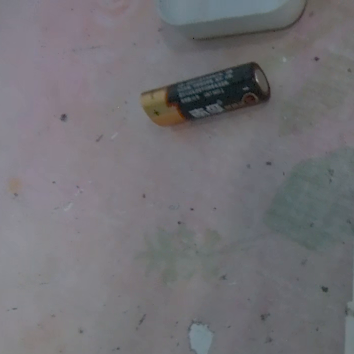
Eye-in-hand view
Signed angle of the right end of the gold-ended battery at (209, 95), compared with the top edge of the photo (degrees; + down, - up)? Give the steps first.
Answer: Ends: right (267, 79); left (145, 113)
Result: -16
